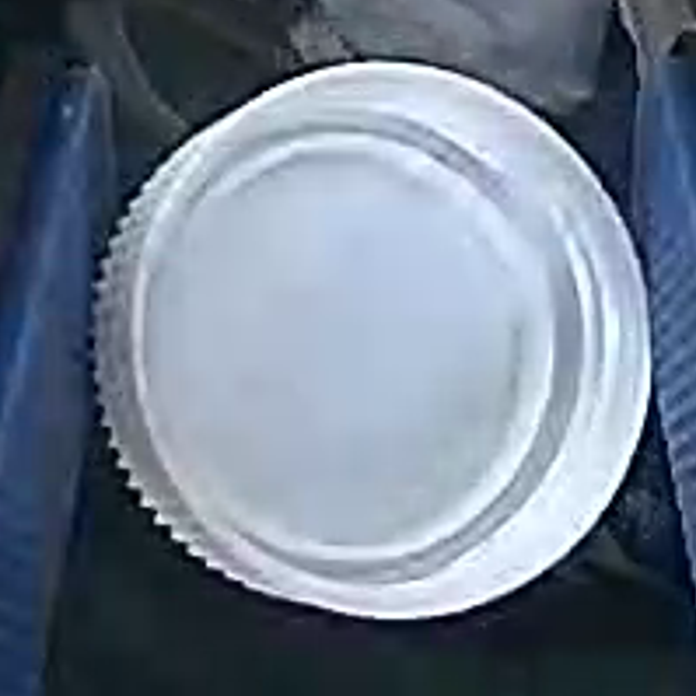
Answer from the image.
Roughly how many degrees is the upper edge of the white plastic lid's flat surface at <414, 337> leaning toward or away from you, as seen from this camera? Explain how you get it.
Normal (right, down, forward): (0.00, 0.04, -1.00)
Result: 2 degrees toward
